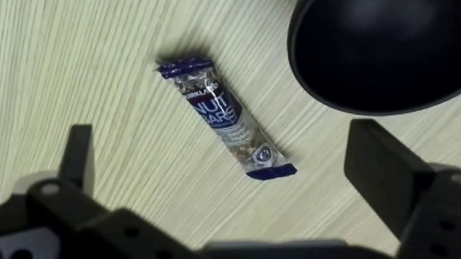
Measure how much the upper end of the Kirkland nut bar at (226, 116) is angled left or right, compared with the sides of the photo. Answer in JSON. {"direction": "left", "degrees": 39}
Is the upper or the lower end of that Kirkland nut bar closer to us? Upper
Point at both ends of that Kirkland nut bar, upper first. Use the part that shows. (175, 52) and (280, 184)
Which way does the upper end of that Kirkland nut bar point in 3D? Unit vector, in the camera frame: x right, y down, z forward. x=-0.47, y=-0.60, z=-0.65
